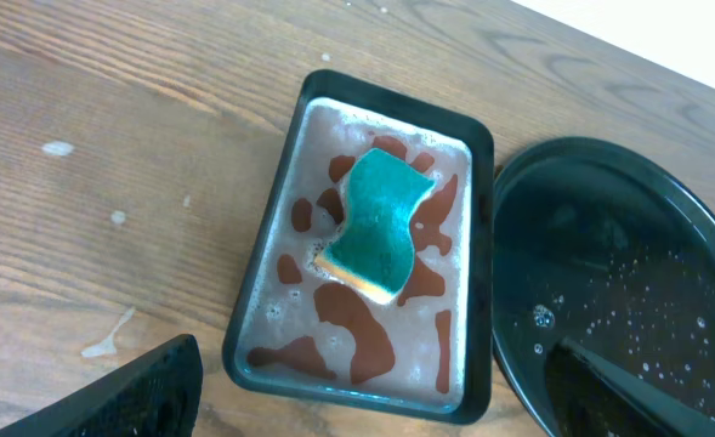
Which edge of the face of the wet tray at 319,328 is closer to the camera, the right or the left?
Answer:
left
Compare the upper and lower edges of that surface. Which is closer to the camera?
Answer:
lower
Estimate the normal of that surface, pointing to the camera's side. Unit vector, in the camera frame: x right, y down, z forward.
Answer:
(0.26, -0.39, -0.88)
